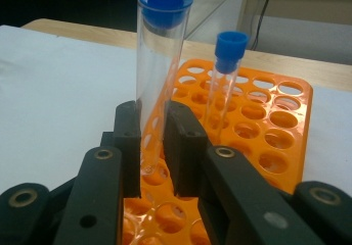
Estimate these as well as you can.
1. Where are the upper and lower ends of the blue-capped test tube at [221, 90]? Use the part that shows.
[233, 31] and [210, 143]
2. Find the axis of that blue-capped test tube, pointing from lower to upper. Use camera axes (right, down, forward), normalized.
[0.01, -0.69, -0.73]
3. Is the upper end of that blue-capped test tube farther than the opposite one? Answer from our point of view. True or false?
false
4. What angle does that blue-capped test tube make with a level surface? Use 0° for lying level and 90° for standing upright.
89 deg
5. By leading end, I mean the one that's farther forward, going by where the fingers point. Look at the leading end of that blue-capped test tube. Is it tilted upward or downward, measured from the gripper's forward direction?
down
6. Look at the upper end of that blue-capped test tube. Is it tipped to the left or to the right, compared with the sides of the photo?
right
